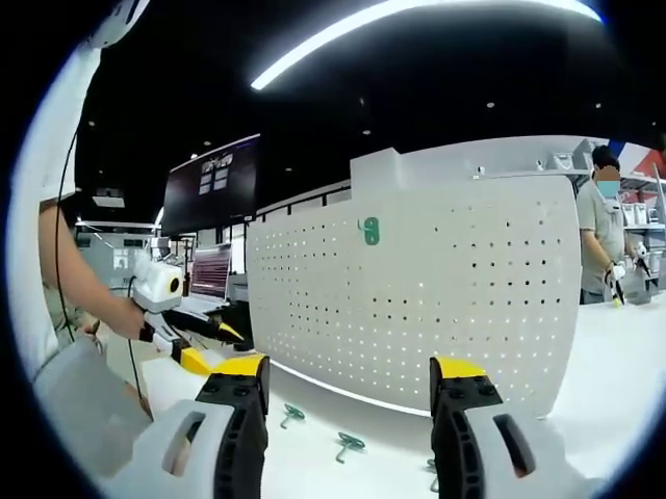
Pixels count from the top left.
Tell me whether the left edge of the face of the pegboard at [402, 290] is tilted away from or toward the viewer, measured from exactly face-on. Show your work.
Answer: Normal (right, down, forward): (-0.62, -0.02, -0.78)
Result: Away from the viewer.
